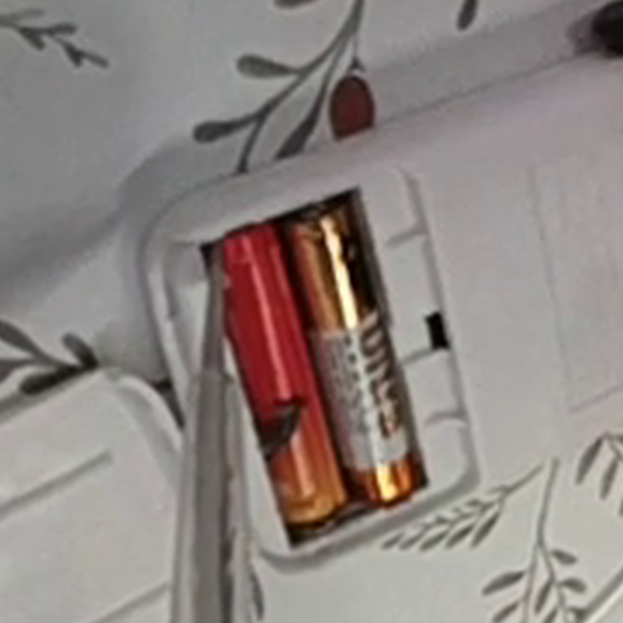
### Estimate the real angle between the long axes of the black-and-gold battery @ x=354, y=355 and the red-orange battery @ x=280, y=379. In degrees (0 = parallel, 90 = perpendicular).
2 degrees

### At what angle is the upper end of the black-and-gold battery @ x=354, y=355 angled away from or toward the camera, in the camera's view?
Toward by 22 degrees

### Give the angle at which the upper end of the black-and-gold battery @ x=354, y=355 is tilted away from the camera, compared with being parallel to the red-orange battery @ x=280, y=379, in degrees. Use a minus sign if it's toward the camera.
2

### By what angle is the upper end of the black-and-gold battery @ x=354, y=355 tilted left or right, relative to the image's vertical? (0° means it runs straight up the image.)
Left by 12 degrees

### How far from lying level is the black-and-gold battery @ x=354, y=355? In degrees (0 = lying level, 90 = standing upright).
3 degrees

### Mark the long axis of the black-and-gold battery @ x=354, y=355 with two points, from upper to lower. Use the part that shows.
x=320, y=203 and x=387, y=507

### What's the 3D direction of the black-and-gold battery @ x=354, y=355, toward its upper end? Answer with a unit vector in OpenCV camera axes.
(-0.22, -0.92, -0.33)

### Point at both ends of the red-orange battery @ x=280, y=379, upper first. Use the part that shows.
x=241, y=230 and x=318, y=529

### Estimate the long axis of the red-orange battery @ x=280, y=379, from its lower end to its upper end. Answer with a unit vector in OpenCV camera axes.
(-0.22, -0.90, -0.37)

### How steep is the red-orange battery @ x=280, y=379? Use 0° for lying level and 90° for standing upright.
1 degree

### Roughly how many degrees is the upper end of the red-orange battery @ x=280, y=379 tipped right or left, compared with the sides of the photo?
Left by 15 degrees

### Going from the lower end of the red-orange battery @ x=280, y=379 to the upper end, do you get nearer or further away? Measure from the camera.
Nearer

